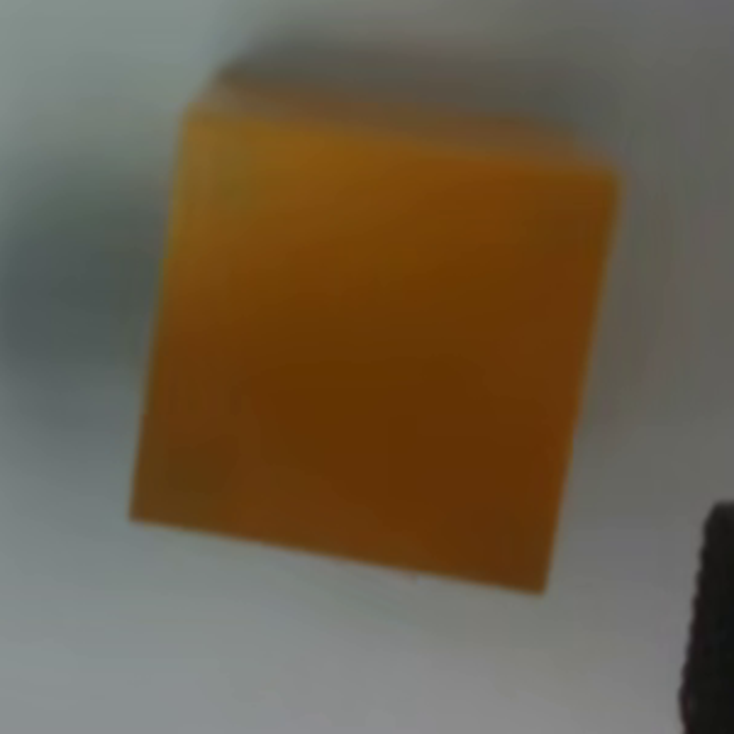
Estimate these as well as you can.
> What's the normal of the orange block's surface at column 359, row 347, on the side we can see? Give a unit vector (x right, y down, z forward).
[0.03, 0.22, -0.97]
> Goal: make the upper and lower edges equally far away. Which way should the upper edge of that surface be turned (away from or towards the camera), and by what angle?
turn it 12° away from the camera
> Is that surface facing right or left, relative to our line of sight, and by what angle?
2° right
